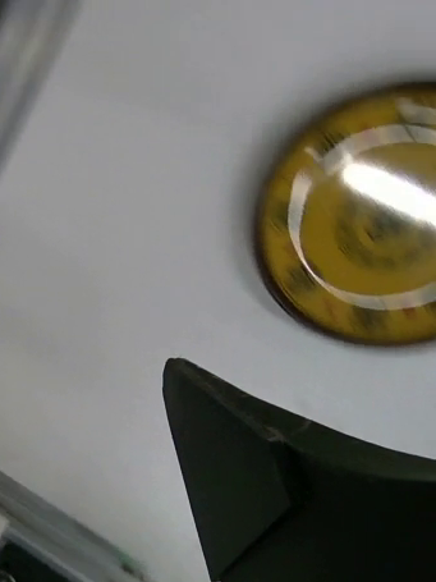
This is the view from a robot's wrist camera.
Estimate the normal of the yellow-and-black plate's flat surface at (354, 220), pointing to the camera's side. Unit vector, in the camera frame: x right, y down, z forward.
(0.11, 0.09, -0.99)
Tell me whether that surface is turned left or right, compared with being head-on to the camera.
Right
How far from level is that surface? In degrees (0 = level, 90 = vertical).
4°
